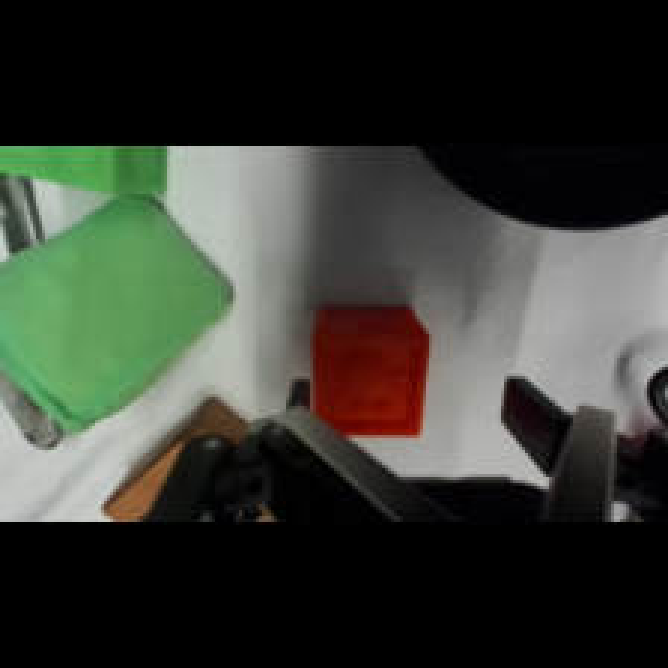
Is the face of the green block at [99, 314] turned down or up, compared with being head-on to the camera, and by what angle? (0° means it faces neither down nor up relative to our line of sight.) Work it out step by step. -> Normal (right, down, forward): x=0.43, y=-0.18, z=-0.89
Result: Up by 13°.
